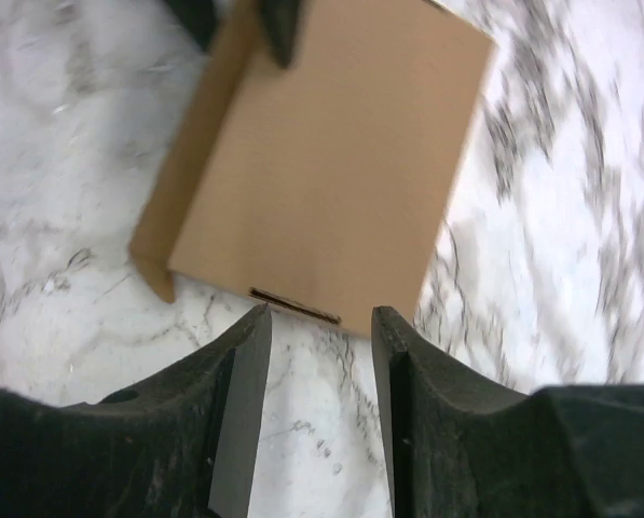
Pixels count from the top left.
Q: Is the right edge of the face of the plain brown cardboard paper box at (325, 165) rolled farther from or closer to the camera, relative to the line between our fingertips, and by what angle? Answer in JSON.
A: {"direction": "farther", "degrees": 18}
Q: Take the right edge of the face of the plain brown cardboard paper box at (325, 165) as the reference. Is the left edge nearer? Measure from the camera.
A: yes
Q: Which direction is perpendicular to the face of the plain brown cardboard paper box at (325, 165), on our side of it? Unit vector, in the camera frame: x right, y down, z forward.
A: x=0.28, y=-0.05, z=-0.96
